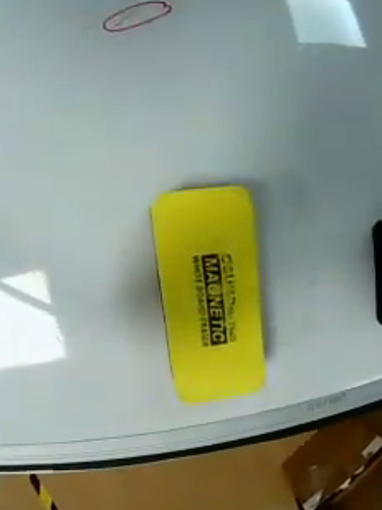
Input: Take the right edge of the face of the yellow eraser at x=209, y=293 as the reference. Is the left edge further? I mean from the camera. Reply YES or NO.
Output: NO
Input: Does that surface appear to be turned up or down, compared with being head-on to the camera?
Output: down
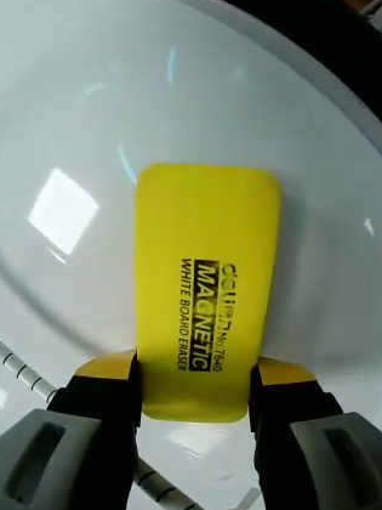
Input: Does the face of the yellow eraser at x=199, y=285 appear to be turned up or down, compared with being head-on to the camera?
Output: down
